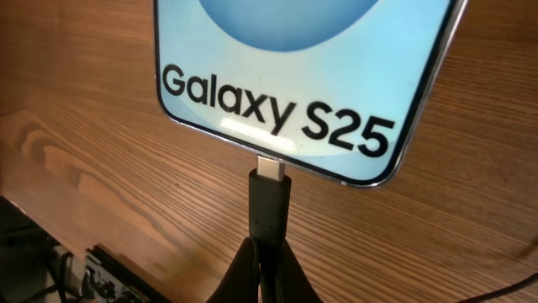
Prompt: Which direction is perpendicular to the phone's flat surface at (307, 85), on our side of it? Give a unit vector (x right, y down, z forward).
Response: x=-0.39, y=0.32, z=-0.86

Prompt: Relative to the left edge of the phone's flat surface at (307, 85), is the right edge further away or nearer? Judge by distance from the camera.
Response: nearer

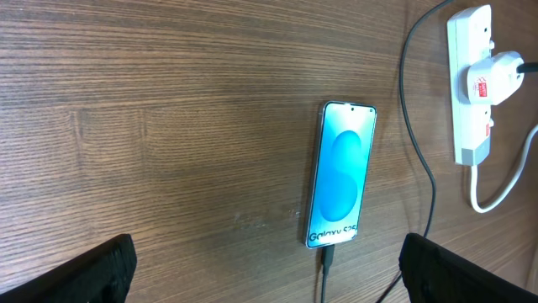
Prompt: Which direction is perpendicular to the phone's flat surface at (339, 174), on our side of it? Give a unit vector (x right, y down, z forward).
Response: x=0.47, y=0.19, z=-0.86

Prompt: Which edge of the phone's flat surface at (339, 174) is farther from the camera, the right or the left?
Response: right

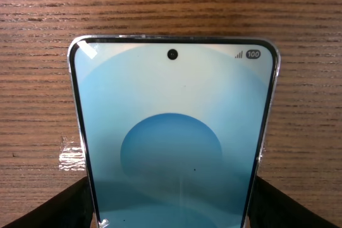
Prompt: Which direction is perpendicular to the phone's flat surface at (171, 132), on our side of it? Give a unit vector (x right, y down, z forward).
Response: x=0.00, y=0.38, z=-0.92

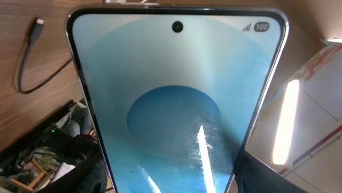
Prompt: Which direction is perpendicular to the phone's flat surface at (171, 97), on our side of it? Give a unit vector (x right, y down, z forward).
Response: x=-0.01, y=0.49, z=-0.87

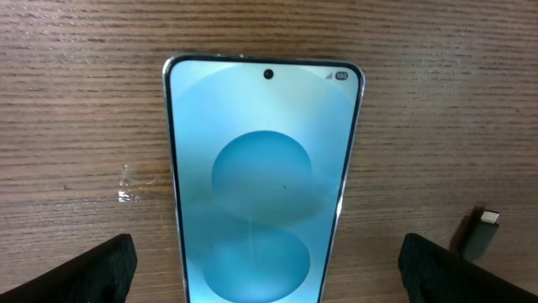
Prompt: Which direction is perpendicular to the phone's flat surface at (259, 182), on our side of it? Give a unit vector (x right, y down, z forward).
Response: x=0.13, y=0.40, z=-0.91

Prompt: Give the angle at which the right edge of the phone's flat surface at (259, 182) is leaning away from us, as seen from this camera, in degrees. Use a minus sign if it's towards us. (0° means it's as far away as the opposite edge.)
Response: 6

